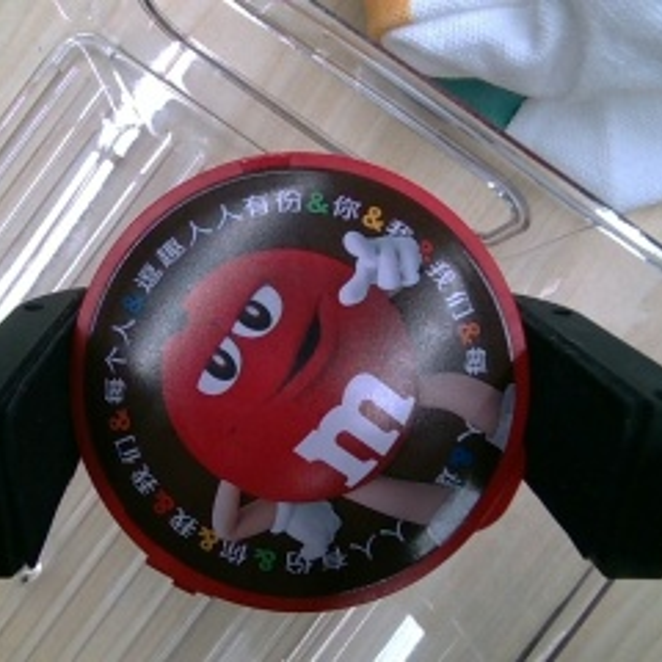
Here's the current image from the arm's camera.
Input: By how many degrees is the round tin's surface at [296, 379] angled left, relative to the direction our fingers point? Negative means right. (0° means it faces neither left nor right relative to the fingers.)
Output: 3
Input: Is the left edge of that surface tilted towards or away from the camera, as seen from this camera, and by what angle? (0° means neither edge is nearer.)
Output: towards the camera by 1°
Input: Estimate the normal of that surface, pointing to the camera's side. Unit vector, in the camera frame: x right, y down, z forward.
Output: x=0.08, y=-0.02, z=-1.00
